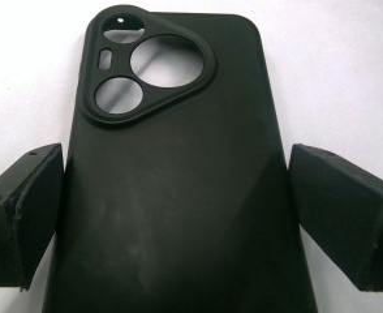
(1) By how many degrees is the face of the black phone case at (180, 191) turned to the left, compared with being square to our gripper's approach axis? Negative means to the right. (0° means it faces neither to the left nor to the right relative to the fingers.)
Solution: 1
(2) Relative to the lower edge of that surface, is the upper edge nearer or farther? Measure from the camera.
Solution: Farther
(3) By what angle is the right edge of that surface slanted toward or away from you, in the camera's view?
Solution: Away by 6 degrees
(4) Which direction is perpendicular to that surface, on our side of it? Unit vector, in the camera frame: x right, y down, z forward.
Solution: (0.14, -0.39, -0.91)
